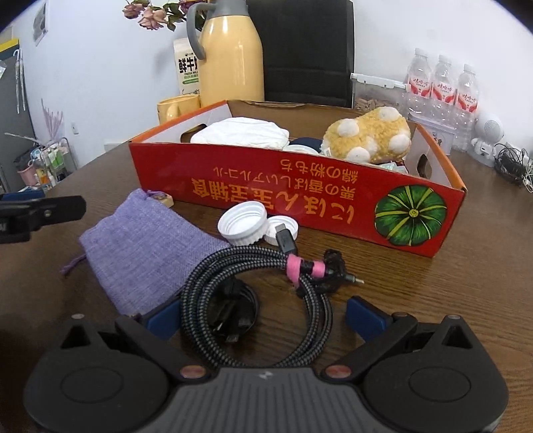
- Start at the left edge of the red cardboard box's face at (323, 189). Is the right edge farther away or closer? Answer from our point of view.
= closer
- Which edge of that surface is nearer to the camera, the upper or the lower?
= the upper edge
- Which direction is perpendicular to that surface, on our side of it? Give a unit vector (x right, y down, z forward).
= (-0.36, 0.59, -0.72)
